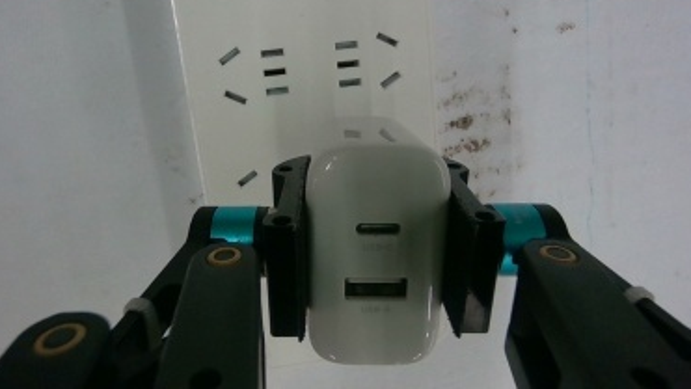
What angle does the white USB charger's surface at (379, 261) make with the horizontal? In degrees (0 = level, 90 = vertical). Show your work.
Normal (right, down, forward): [0.05, 0.30, -0.95]
Up: [0.15, 0.24, -0.96]
Result: 7 degrees.

